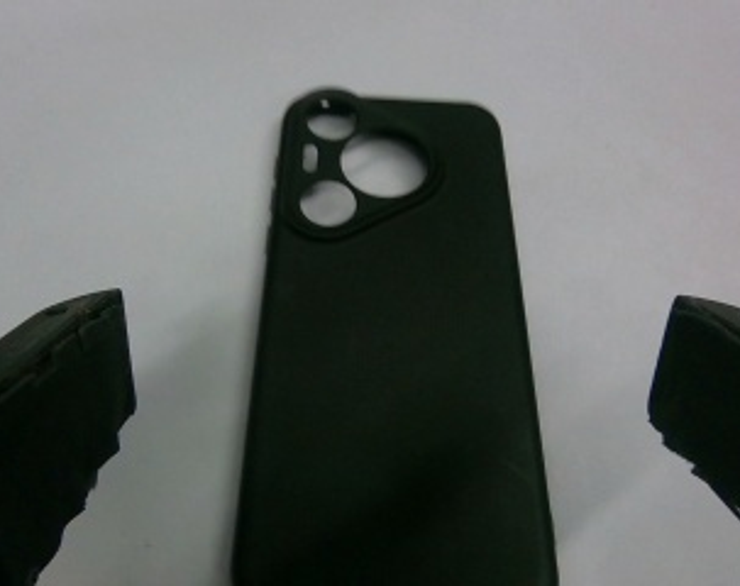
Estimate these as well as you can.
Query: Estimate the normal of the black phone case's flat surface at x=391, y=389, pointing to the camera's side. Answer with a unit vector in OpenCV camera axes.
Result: (0.08, -0.44, -0.89)
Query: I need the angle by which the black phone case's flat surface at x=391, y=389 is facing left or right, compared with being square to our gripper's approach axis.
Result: Right by 3 degrees
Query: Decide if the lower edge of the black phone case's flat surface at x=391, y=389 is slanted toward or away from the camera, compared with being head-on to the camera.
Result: Toward the camera
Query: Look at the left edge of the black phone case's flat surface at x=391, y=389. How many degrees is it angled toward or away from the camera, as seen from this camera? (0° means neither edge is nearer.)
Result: Toward the camera by 7 degrees
